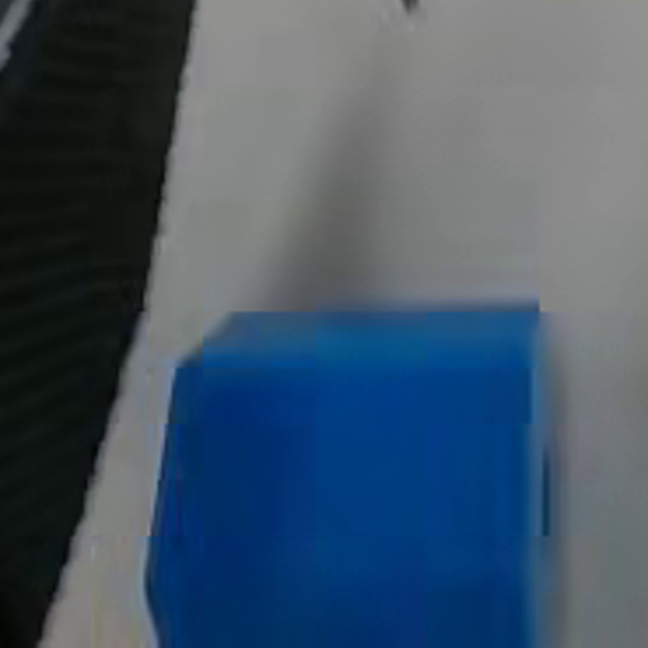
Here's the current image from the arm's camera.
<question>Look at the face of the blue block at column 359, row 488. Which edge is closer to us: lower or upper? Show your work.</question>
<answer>Normal (right, down, forward): [-0.19, -0.29, -0.94]
Result: Lower</answer>
